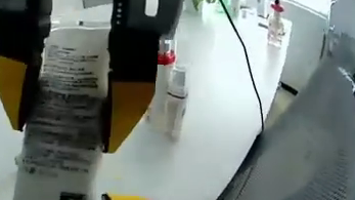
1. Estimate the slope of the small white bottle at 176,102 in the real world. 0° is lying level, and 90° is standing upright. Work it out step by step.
Ends: upper 179,66; lower 171,138
Axis, lower to upper (right, down, forward): [0.10, -0.86, -0.50]
Up: [0.15, -0.83, -0.54]
Result: 86 degrees
